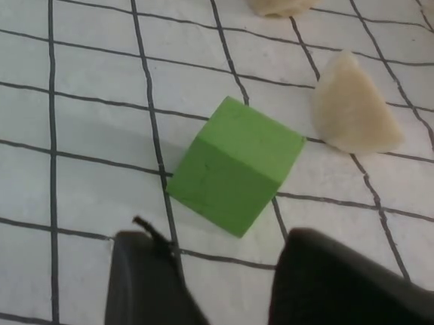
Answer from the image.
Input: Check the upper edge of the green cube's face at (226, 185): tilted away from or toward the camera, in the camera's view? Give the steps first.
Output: Normal (right, down, forward): x=-0.31, y=0.53, z=-0.79
Result: toward
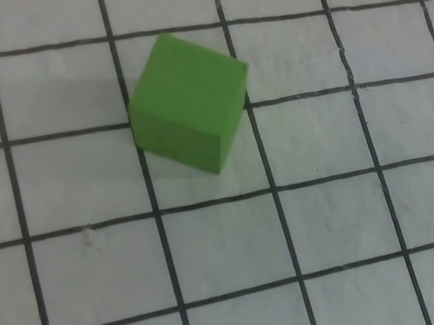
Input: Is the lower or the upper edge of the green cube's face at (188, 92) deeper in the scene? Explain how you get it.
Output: Normal (right, down, forward): x=0.04, y=-0.38, z=-0.92
Result: upper
